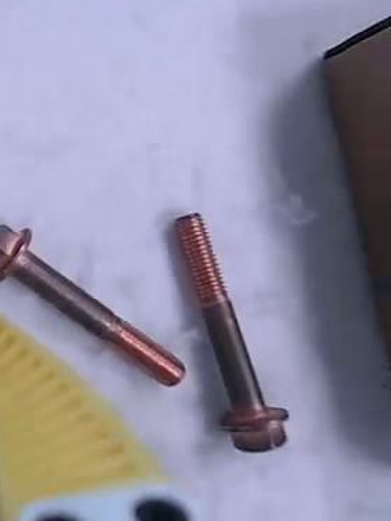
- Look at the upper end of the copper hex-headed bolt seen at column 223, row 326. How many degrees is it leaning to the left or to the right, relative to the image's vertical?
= Left by 18 degrees.
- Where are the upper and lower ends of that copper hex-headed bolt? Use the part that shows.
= column 186, row 215 and column 263, row 451
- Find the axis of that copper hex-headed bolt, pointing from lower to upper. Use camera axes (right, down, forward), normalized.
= x=-0.27, y=-0.96, z=0.00
